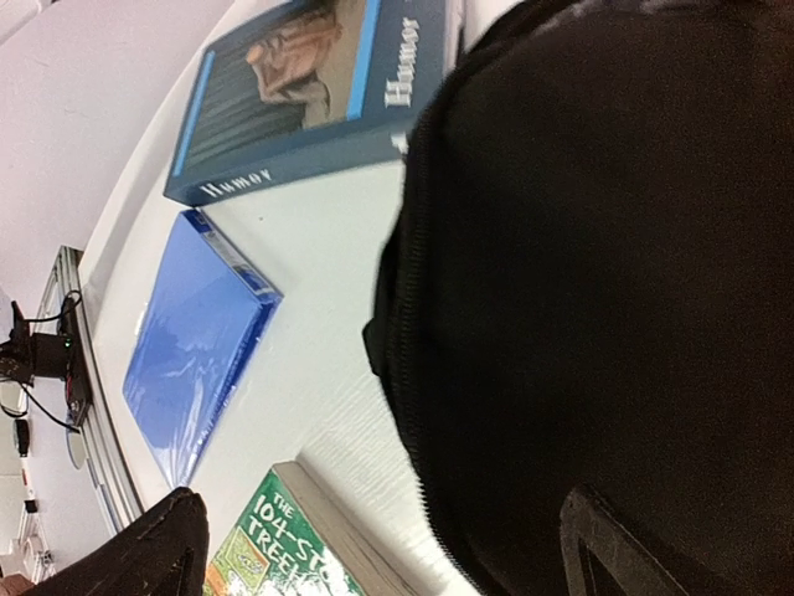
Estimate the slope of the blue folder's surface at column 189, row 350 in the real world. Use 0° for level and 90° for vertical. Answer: 5 deg.
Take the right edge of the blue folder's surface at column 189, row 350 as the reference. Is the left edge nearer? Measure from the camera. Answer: No.
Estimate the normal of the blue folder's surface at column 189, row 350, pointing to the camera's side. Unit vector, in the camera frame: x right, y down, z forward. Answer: x=-0.52, y=-0.10, z=-0.85
